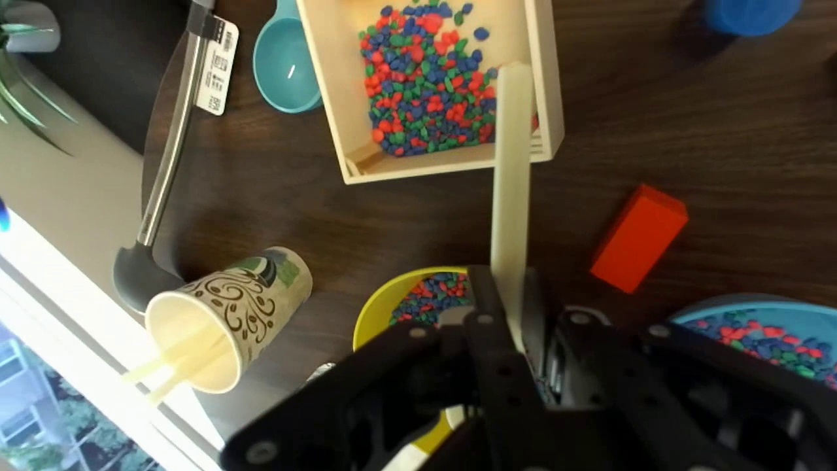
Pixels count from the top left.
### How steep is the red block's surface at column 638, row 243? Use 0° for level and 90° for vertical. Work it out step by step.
Normal (right, down, forward): [-0.41, 0.35, -0.84]
Up: [-0.37, 0.38, -0.85]
Result: 3 deg

